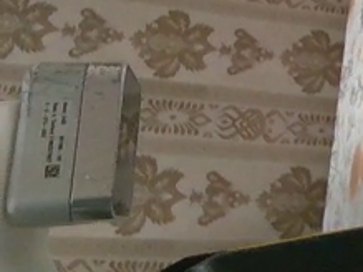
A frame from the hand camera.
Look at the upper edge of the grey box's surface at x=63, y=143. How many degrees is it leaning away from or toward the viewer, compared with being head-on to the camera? away from the viewer by 6 degrees
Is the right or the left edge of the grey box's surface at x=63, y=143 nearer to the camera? the right edge
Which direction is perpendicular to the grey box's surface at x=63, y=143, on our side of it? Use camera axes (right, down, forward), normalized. (-0.12, -0.10, -0.99)
